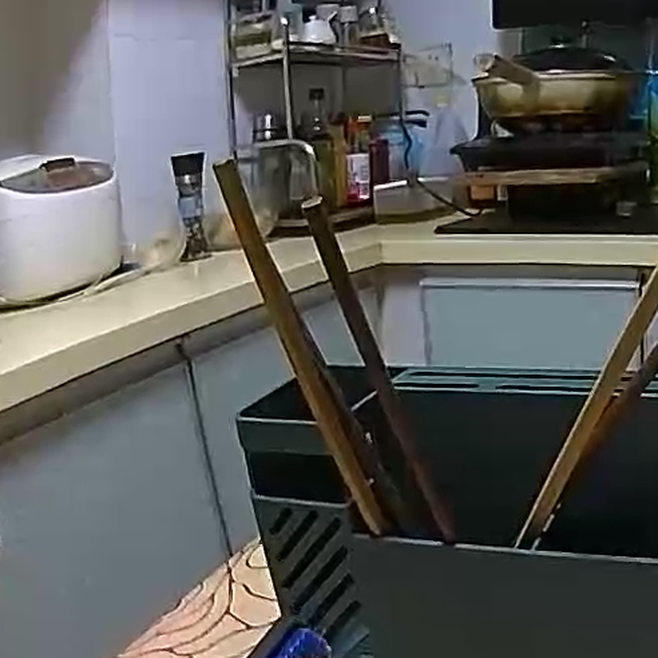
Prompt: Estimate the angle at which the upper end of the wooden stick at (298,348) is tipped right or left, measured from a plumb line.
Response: left by 15°

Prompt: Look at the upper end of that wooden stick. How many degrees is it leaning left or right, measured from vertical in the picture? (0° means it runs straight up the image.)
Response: left by 24°

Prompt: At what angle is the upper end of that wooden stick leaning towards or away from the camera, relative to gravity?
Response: towards the camera by 15°

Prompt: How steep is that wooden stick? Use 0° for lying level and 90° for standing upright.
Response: 69°

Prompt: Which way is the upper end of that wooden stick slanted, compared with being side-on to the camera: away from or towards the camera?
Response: towards the camera

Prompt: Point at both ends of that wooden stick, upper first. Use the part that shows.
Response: (221,159) and (387,532)

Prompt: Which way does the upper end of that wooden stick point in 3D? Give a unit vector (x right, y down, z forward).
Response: (-0.36, -0.82, -0.45)

